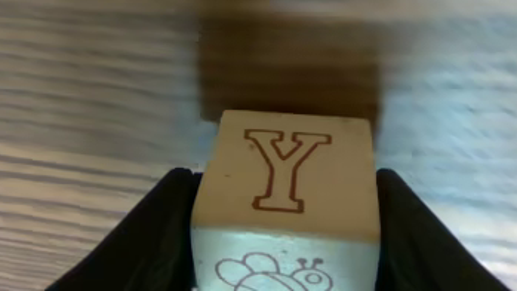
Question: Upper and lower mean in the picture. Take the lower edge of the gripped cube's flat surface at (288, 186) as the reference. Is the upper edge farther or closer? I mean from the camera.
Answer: farther

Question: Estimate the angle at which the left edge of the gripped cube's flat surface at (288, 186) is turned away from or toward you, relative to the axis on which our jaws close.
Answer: 0°

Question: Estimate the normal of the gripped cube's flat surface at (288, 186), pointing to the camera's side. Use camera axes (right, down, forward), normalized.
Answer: (0.00, -0.74, -0.67)

